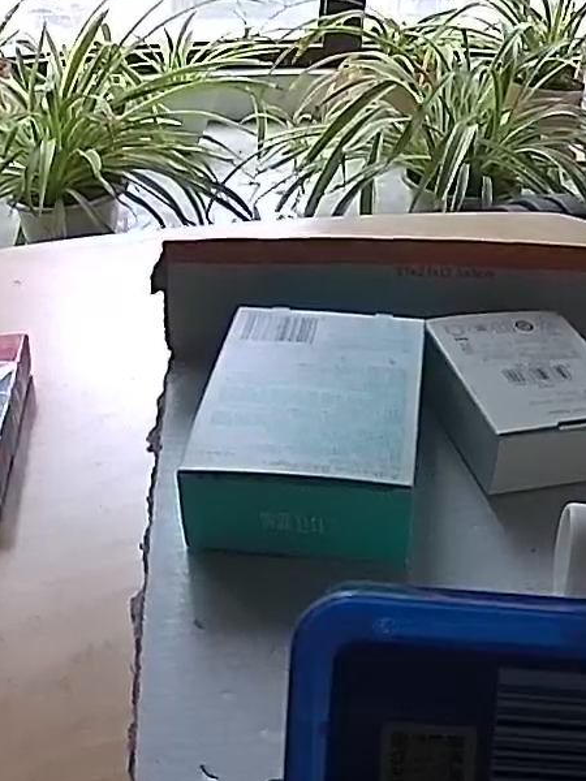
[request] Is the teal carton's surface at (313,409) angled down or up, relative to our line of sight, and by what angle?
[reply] Up by 55 degrees.
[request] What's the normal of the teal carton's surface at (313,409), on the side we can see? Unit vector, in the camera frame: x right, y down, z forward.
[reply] (-0.01, -0.83, -0.55)
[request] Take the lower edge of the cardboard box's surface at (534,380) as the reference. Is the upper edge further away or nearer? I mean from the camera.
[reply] Further away.
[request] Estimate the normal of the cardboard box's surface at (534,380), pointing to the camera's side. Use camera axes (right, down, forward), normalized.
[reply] (0.01, -0.83, -0.56)
